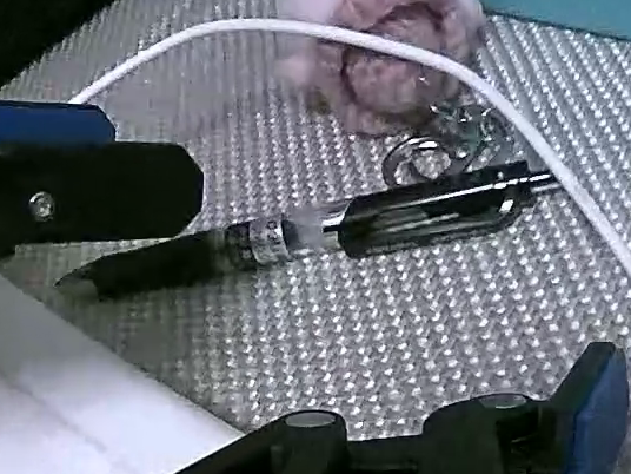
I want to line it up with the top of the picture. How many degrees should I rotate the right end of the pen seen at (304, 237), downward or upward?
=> Turn it 12 deg downward
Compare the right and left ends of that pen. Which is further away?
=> The left end
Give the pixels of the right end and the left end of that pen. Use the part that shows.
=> (556, 186) and (57, 287)
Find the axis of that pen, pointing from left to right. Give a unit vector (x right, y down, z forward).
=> x=0.93, y=-0.19, z=-0.31
